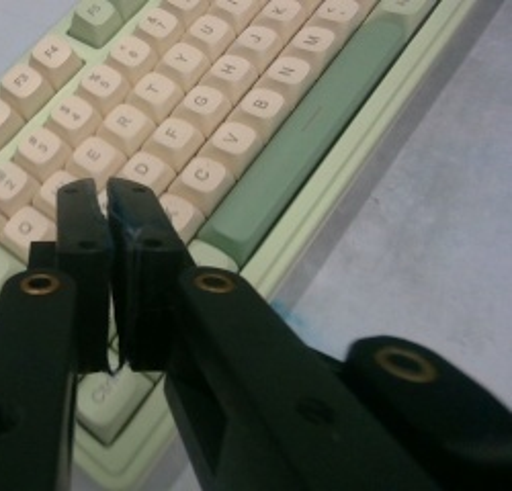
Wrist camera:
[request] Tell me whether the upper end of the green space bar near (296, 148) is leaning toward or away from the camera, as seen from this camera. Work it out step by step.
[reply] Ends: upper (396, 18); lower (217, 251)
Axis, lower to upper (right, down, forward): x=0.51, y=-0.74, z=0.44
Result: Away from the camera.
